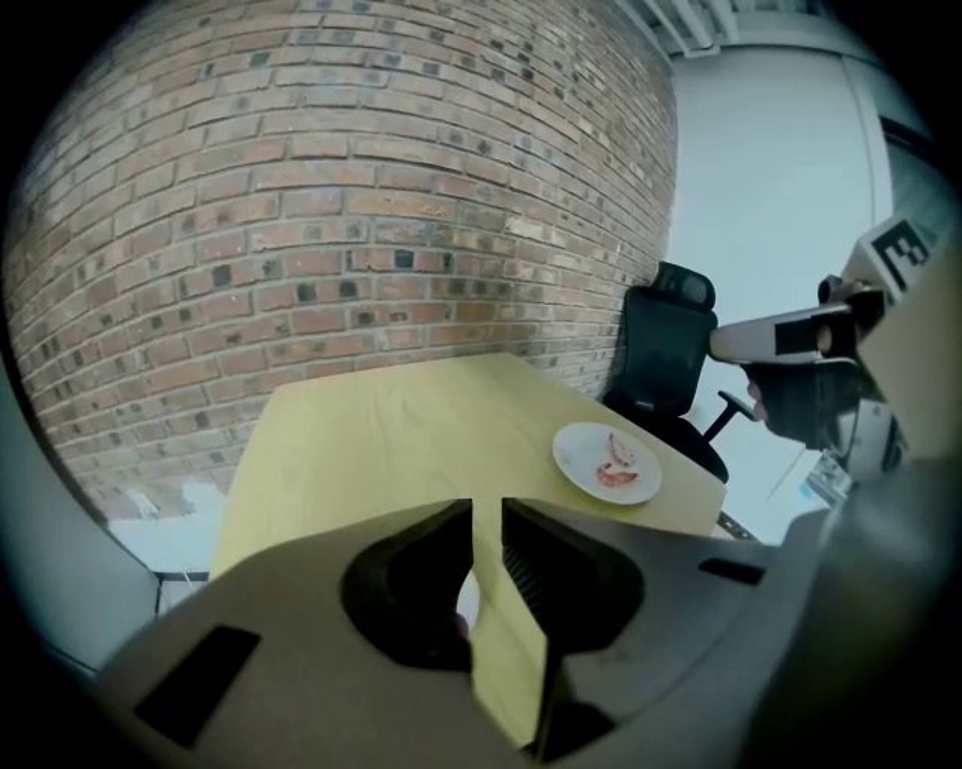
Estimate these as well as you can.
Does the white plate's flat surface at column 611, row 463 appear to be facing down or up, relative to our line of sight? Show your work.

Normal (right, down, forward): x=0.01, y=-0.88, z=-0.47
Result: up

